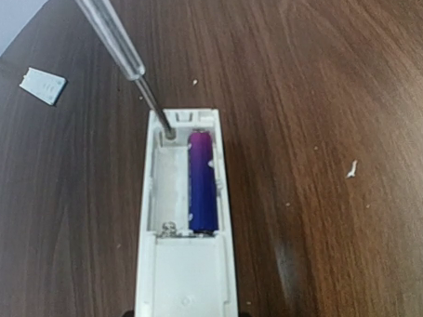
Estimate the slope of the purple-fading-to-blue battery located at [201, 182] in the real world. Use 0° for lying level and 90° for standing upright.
10 degrees
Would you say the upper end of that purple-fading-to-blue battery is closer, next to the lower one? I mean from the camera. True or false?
false
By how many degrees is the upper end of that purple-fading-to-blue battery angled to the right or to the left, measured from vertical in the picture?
to the left by 4 degrees
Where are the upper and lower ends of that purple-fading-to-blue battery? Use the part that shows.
[198, 132] and [205, 232]
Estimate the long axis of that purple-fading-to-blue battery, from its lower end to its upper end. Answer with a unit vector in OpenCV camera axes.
(-0.08, -0.78, 0.63)
